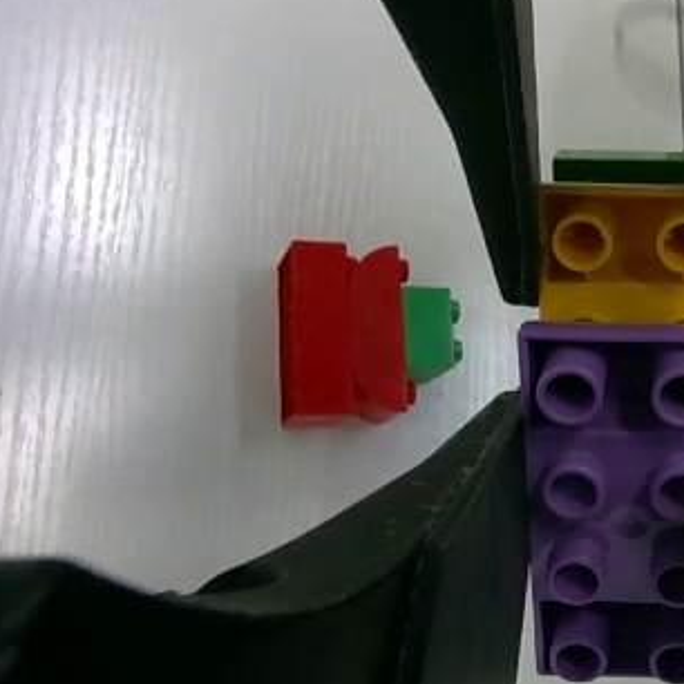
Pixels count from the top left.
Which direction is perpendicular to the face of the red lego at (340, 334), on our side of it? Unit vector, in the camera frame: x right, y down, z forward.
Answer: x=0.20, y=-0.22, z=-0.96
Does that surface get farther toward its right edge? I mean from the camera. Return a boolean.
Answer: true
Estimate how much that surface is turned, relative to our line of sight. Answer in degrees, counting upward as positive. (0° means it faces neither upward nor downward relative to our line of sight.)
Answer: 13
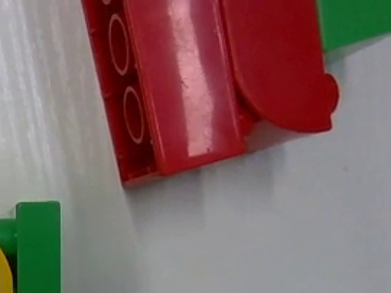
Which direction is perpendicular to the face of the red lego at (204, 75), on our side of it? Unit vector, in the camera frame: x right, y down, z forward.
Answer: x=0.34, y=-0.10, z=-0.93
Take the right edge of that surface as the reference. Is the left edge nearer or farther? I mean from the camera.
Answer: nearer
